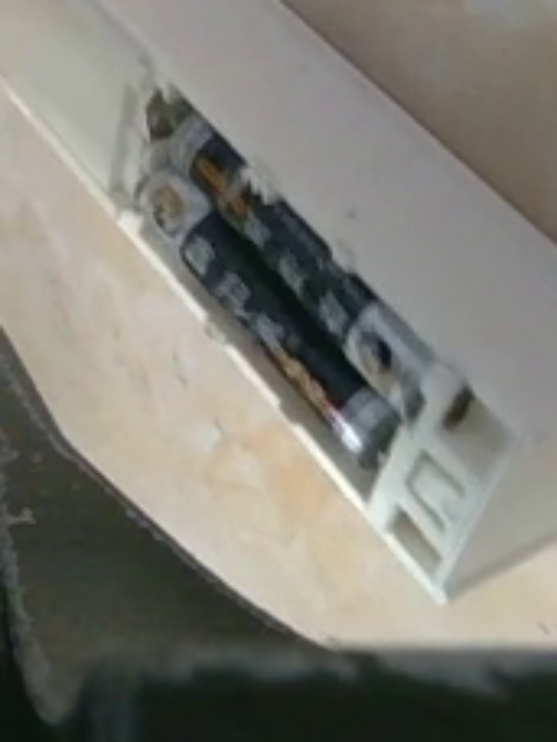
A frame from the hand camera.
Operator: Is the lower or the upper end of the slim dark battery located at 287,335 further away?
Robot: Upper.
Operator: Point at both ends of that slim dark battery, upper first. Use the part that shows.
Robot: 192,227 and 387,448
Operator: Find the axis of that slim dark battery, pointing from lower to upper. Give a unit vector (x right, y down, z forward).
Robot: x=-0.60, y=-0.71, z=0.37
